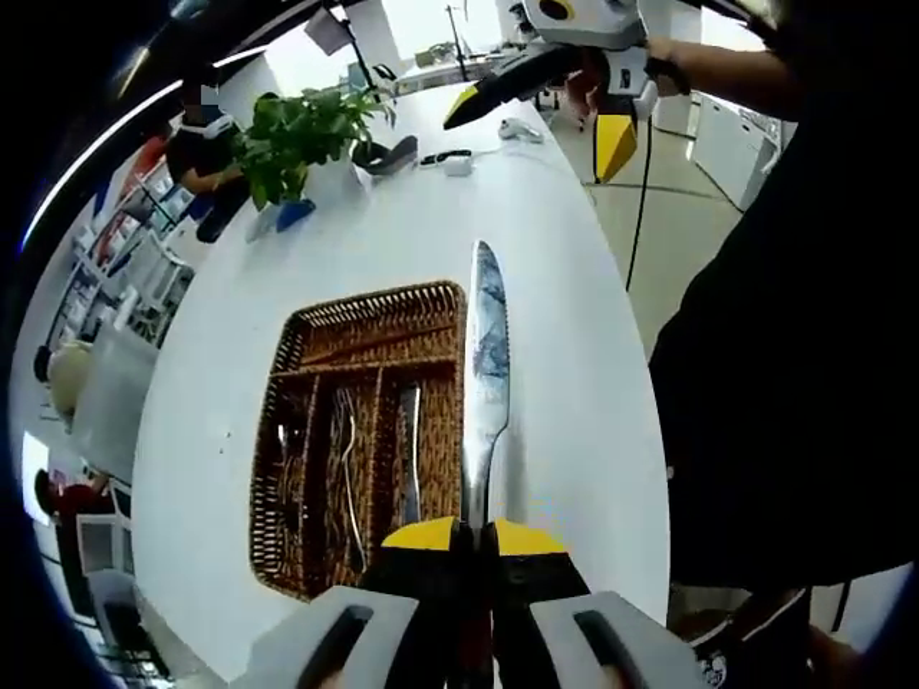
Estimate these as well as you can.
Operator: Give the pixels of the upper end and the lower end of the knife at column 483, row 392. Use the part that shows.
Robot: column 492, row 240 and column 473, row 543
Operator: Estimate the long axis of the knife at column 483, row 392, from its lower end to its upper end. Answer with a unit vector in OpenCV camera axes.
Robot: (0.09, -0.92, 0.38)
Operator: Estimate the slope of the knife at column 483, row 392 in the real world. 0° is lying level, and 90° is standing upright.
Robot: 6°
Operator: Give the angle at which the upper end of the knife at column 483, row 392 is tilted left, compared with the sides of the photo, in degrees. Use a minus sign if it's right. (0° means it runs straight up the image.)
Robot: -4
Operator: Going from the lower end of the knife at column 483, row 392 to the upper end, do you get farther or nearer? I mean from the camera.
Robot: Farther
